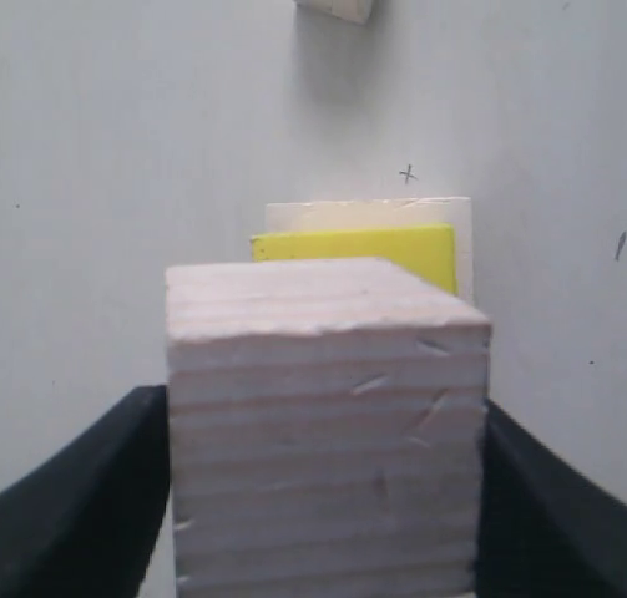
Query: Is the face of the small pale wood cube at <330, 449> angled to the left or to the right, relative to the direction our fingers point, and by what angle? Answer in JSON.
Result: {"direction": "right", "degrees": 12}
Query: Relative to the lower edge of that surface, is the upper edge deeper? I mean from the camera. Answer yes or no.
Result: No.
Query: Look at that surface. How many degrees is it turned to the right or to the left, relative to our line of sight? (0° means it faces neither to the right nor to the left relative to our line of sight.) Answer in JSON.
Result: {"direction": "right", "degrees": 15}
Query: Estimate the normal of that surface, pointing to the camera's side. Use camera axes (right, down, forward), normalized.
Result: x=0.21, y=0.22, z=-0.95
